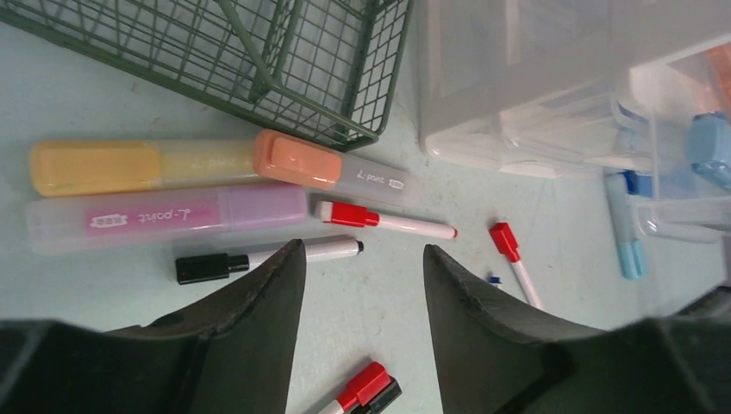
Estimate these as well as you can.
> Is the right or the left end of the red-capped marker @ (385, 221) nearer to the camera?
left
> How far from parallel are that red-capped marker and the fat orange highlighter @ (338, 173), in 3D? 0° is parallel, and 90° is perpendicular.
10°
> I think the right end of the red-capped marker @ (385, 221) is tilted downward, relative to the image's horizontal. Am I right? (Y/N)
Y
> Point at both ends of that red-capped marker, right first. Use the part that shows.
(457, 233) and (315, 209)
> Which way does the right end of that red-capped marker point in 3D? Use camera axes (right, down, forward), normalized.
x=0.82, y=0.16, z=0.55
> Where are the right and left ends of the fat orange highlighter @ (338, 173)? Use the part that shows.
(420, 194) and (253, 151)
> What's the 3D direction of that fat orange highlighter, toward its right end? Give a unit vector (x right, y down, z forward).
x=0.71, y=0.13, z=0.69
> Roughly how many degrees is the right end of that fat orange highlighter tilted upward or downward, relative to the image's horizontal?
14° down
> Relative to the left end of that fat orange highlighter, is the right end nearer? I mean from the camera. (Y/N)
N
